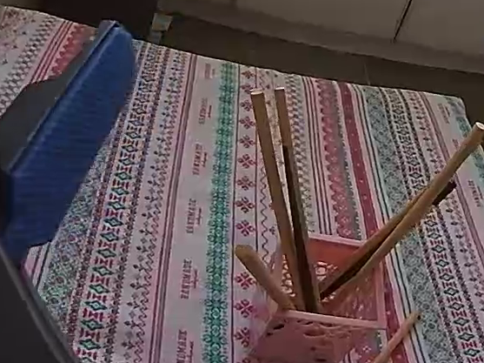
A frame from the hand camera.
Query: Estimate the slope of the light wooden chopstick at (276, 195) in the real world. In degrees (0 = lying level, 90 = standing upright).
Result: 54 degrees.
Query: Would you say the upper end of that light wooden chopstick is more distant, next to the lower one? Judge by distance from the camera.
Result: No.
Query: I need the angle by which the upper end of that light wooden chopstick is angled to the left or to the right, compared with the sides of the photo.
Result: To the left by 12 degrees.
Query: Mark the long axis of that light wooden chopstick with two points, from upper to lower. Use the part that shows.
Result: (257, 89) and (300, 298)
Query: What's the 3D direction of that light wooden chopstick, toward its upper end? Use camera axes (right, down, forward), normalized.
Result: x=-0.17, y=-0.91, z=-0.39
